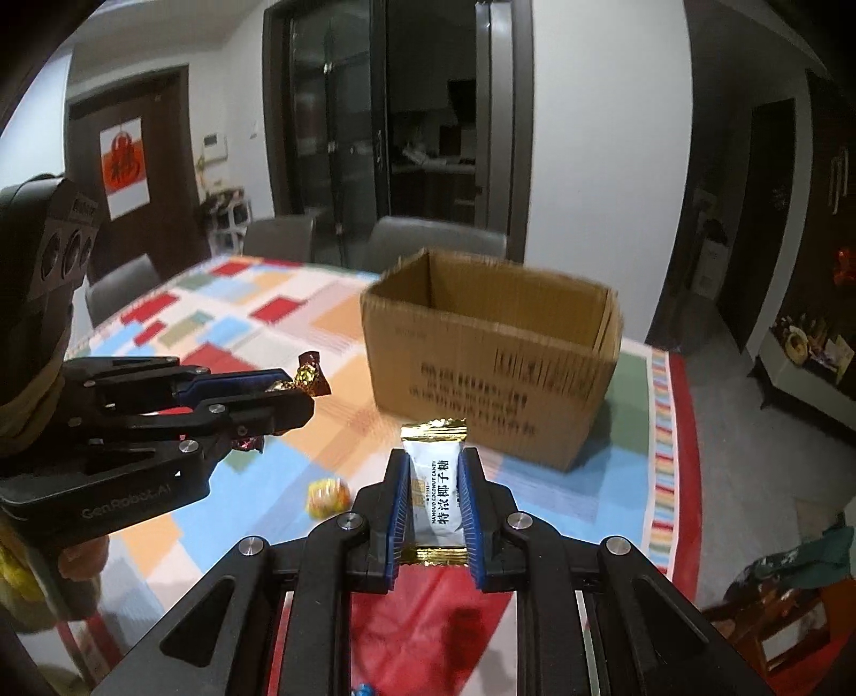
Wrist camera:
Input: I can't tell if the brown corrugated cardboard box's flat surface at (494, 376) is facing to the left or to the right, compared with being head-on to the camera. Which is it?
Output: To the left
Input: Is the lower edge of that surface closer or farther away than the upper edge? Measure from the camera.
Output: Farther away
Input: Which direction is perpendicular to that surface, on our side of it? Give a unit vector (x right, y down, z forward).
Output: x=-0.46, y=0.53, z=-0.71
